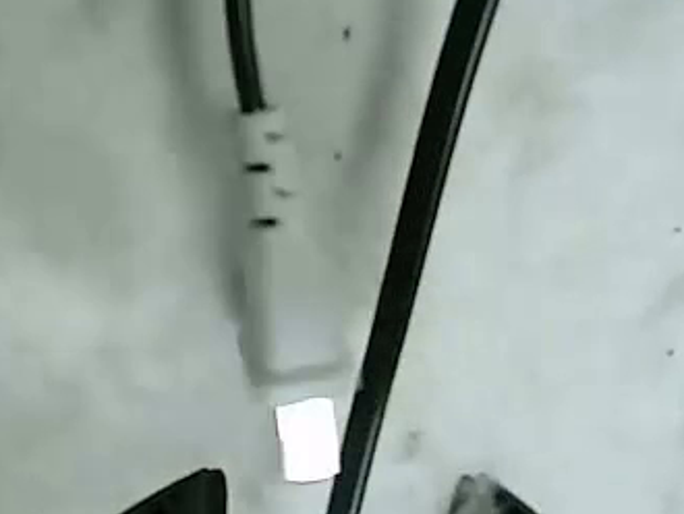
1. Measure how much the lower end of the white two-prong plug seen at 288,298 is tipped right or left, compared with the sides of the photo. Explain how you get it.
Ends: lower 317,481; upper 258,110
Result: right by 9 degrees
